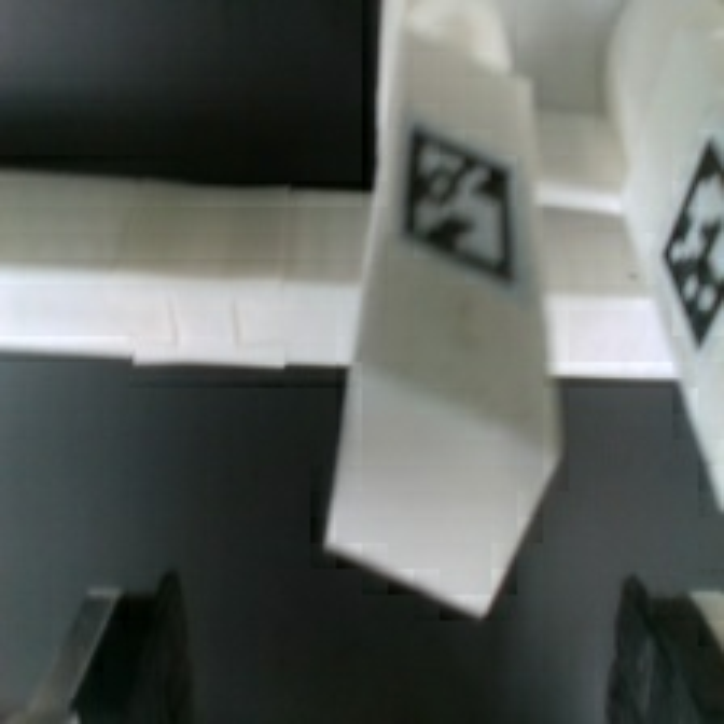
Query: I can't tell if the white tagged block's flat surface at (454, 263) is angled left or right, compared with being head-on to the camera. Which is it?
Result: right
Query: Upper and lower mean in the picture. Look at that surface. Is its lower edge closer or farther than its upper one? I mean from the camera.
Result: closer
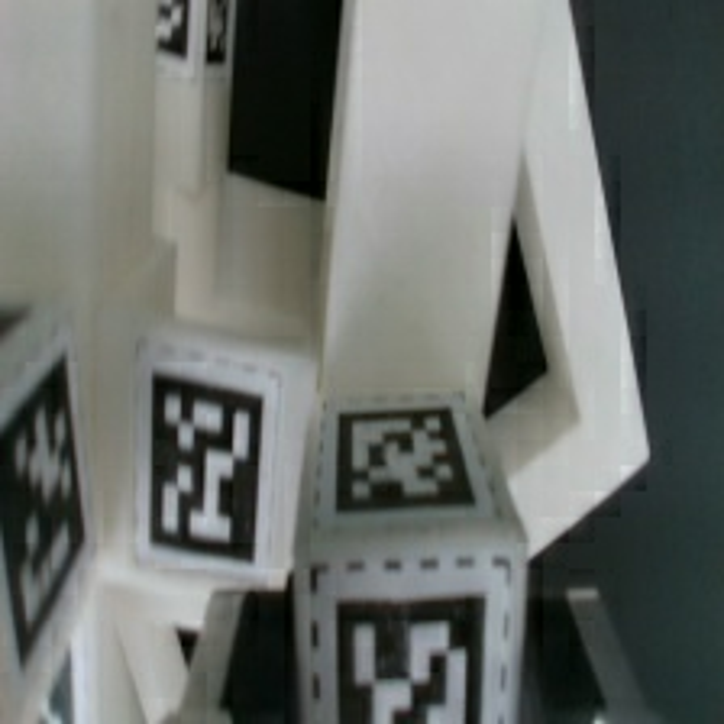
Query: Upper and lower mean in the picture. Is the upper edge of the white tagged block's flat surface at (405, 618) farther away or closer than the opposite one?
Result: closer
